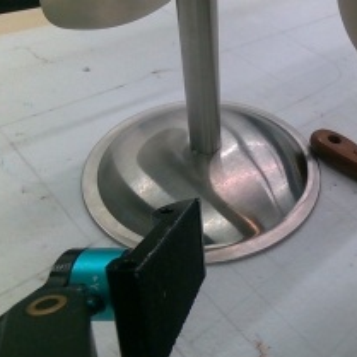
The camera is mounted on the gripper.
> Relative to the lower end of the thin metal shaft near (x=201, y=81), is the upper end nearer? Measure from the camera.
yes
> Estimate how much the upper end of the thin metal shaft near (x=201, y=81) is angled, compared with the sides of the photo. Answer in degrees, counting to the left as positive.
4
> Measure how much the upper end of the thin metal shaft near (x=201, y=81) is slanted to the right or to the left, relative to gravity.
0 degrees
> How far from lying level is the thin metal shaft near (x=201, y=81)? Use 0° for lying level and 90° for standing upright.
88 degrees
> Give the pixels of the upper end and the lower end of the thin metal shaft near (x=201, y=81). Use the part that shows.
(x=196, y=0) and (x=206, y=154)
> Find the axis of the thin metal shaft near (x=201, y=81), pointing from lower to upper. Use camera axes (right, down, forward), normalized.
[-0.10, -0.74, -0.67]
